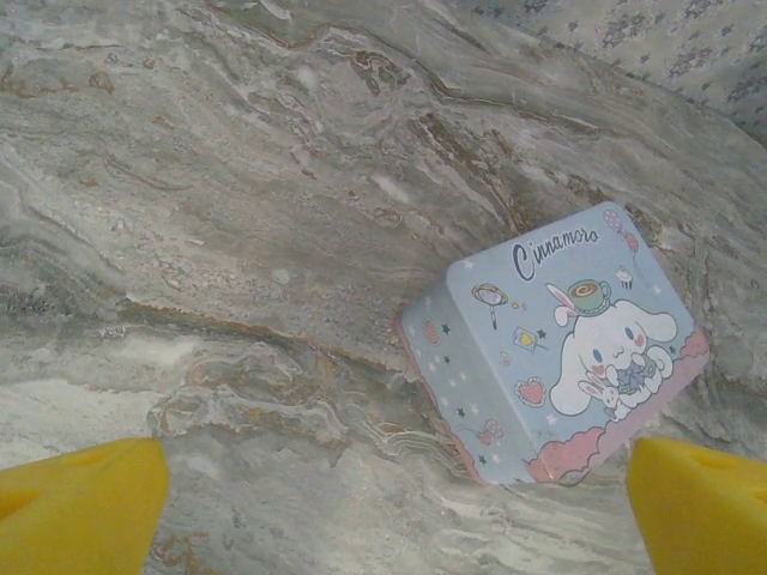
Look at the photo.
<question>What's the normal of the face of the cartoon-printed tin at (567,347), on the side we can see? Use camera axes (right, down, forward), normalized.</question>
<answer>x=0.42, y=-0.37, z=-0.83</answer>
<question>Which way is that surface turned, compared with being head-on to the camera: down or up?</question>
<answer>up</answer>
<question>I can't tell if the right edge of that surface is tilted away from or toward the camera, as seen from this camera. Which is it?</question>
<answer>away from the camera</answer>
